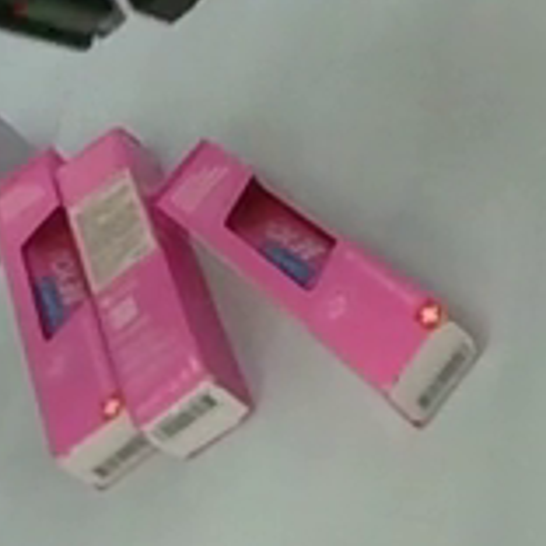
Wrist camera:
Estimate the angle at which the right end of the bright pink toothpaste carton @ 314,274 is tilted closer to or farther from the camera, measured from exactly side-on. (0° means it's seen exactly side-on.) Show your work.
Ends: right 461,379; left 173,173
Axis, left to right (right, down, forward): x=0.58, y=0.41, z=-0.70
Result: 44 degrees closer.
